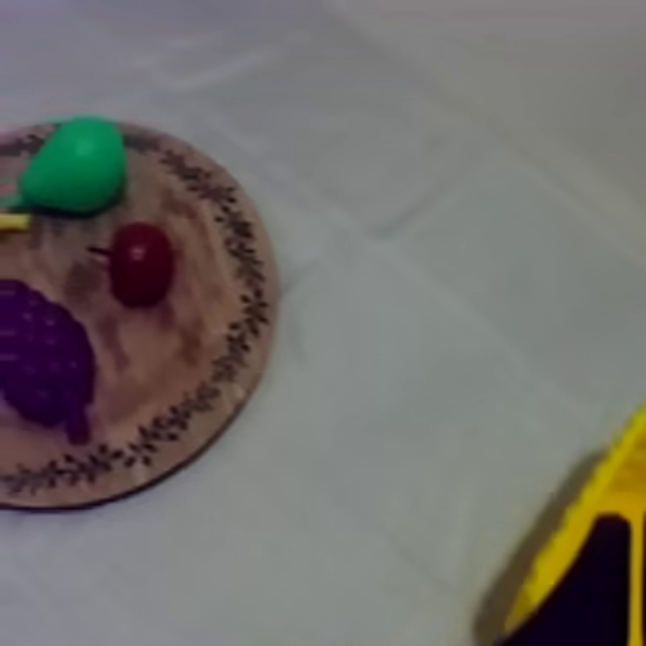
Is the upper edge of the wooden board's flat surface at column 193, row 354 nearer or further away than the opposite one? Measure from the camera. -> further away
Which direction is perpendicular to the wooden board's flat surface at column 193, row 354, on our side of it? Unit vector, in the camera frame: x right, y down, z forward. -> (0.12, -0.59, -0.80)
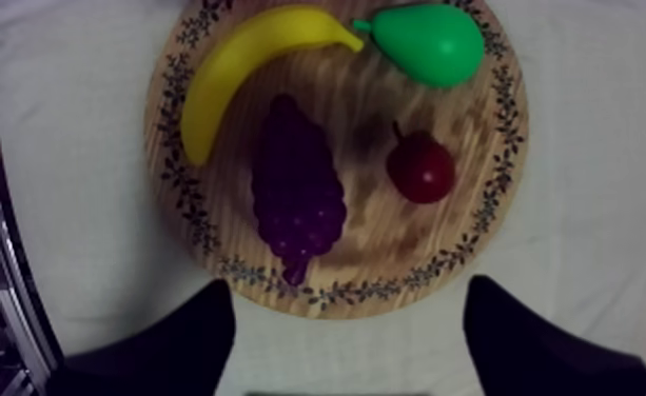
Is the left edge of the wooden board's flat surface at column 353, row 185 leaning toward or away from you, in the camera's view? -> toward me
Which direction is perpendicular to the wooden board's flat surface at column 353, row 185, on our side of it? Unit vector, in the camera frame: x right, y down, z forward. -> (0.13, 0.14, -0.98)
